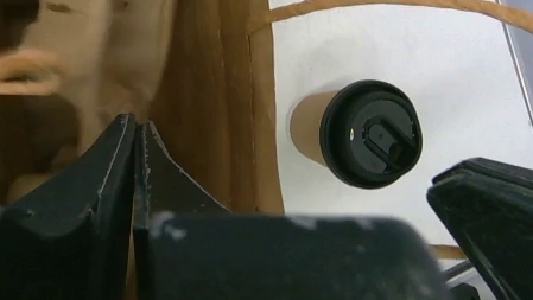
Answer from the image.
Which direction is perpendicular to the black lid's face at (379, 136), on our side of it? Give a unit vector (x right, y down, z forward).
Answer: (0.38, 0.12, -0.92)
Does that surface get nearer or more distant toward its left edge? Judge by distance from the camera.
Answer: Nearer.
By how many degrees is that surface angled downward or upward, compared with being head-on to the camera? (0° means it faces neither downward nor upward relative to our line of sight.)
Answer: 6 degrees down.
